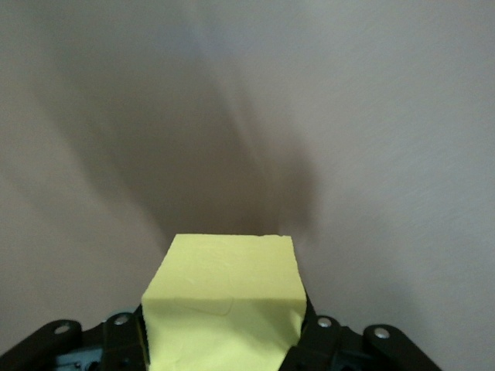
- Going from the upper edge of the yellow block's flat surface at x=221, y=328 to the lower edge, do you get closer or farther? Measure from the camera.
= Farther.
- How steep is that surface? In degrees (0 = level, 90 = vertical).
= 14 degrees.
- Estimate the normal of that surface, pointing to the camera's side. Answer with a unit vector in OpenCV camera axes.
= (0.01, 0.17, -0.98)
